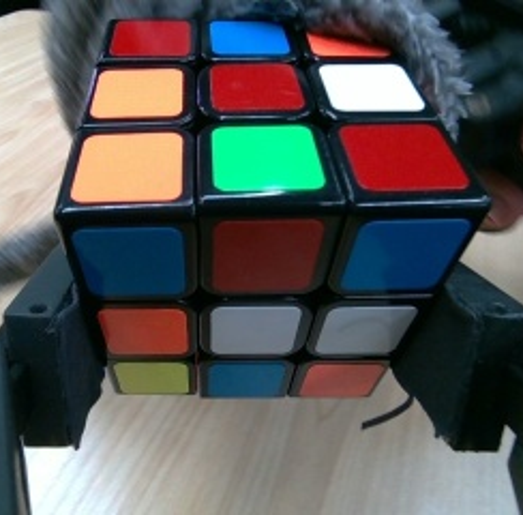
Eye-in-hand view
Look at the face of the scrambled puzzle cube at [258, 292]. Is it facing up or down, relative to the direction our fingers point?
Down.

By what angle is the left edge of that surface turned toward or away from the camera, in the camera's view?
8° toward.

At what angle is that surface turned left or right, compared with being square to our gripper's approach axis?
0°.

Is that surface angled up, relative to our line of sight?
No.

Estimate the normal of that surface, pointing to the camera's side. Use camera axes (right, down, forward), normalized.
(0.10, 0.71, -0.69)

